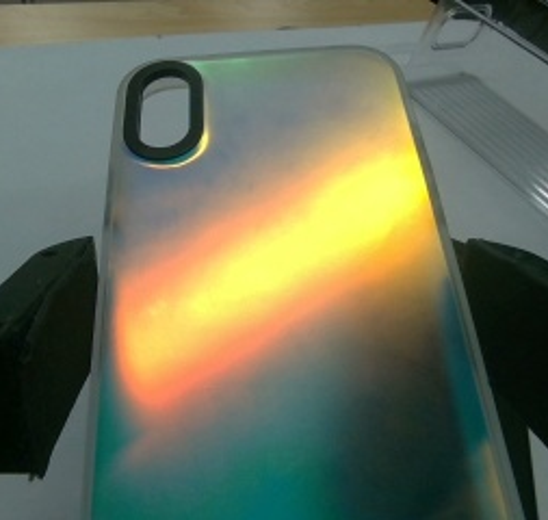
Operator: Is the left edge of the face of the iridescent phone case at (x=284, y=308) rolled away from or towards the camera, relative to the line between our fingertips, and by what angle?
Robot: 0°
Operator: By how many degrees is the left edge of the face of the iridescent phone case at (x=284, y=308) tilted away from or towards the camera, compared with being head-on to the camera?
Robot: towards by 7°
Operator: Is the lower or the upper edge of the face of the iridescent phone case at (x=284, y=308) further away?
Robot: upper
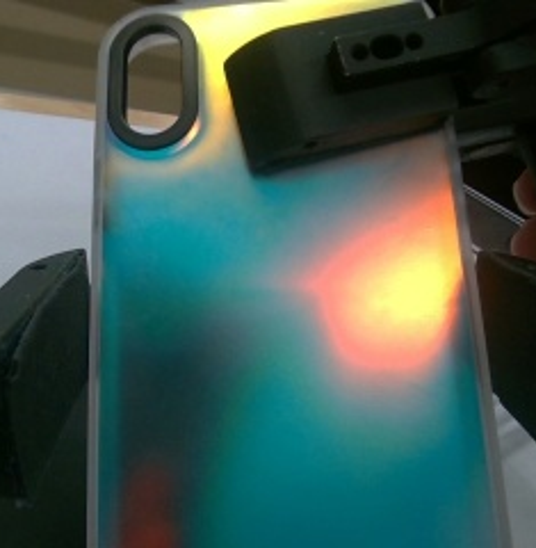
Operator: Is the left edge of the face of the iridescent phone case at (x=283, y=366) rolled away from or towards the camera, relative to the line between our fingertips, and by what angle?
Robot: away by 3°
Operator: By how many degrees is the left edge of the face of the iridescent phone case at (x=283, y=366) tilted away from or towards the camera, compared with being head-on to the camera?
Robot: towards by 4°
